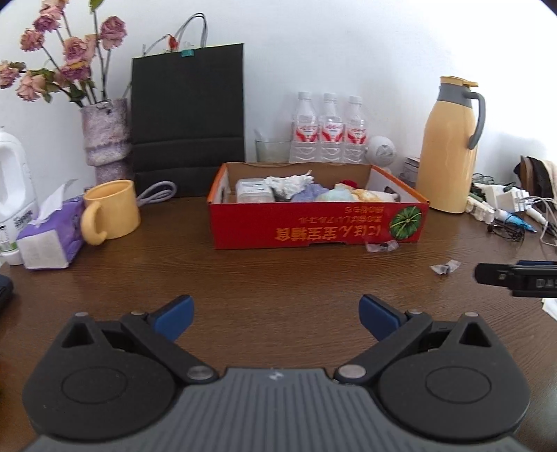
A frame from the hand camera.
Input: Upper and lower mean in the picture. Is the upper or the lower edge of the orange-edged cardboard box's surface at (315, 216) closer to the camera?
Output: upper
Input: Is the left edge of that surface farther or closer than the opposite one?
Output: closer
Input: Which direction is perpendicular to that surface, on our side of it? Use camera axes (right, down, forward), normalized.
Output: x=0.10, y=0.49, z=-0.86
